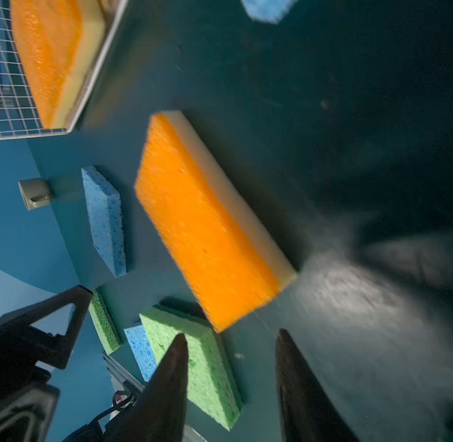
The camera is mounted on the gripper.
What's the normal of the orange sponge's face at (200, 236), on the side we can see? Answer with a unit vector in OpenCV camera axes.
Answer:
(-0.71, 0.32, -0.63)
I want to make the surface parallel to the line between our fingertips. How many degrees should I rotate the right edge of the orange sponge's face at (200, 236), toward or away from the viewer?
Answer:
Turn it 46° away from the viewer
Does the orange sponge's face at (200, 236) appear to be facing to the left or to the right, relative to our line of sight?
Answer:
Left
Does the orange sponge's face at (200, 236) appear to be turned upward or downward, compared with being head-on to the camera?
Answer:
Down
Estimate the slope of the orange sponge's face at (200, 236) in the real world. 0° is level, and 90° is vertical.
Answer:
0°
